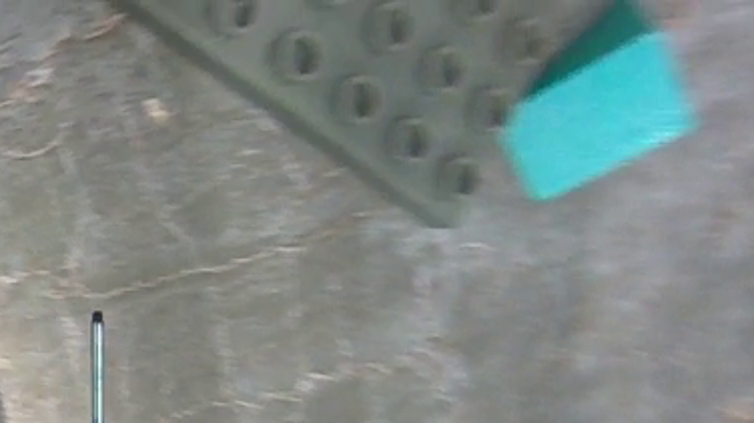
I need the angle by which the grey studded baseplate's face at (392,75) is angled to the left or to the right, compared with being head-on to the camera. to the right by 37°
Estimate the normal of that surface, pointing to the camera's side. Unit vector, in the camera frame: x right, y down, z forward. [0.60, 0.00, -0.80]
